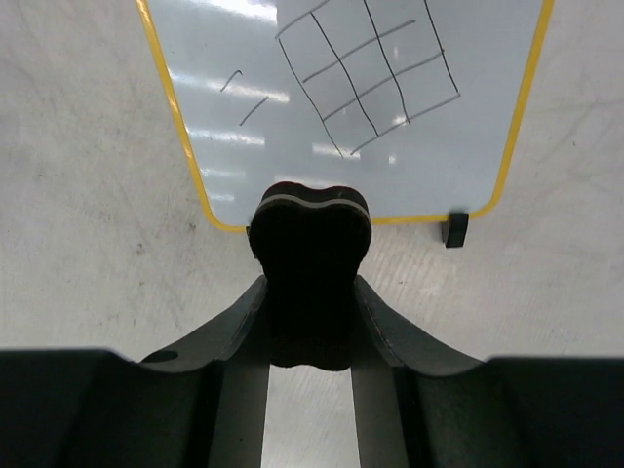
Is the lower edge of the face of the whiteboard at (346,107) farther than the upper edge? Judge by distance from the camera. Yes
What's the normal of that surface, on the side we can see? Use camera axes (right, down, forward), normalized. x=-0.01, y=0.63, z=-0.78
